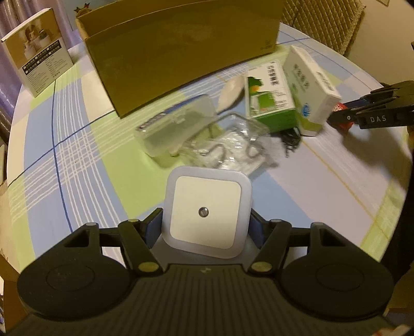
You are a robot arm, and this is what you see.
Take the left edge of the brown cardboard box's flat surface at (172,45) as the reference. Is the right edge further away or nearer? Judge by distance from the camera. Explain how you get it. Normal (right, down, forward): (0.59, 0.71, -0.37)
Result: further away
